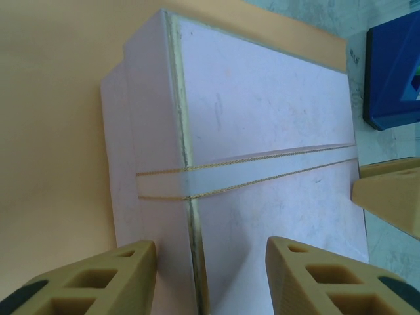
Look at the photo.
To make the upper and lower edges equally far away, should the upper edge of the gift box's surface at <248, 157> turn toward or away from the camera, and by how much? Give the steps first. Normal (right, down, forward): x=0.65, y=-0.05, z=-0.76
Result: turn it toward the camera by 4°
